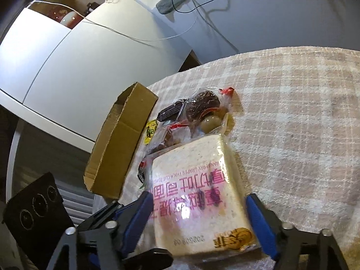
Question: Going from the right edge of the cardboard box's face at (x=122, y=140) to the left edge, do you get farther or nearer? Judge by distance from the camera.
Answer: nearer

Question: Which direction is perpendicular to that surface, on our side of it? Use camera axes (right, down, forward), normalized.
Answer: (0.71, 0.01, -0.70)

